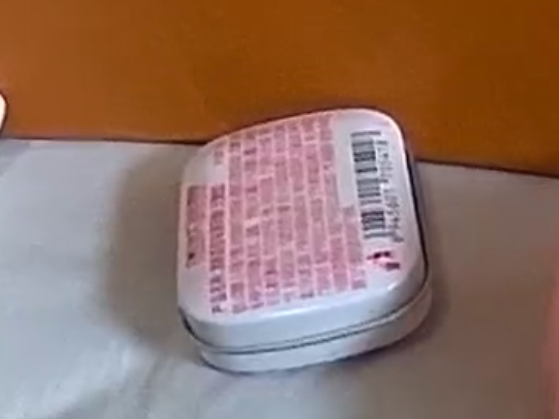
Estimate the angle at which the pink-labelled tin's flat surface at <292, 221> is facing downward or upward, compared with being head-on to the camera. 47 degrees up
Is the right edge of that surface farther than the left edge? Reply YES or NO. NO
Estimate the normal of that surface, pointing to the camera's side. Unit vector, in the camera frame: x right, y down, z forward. [-0.23, -0.72, -0.66]
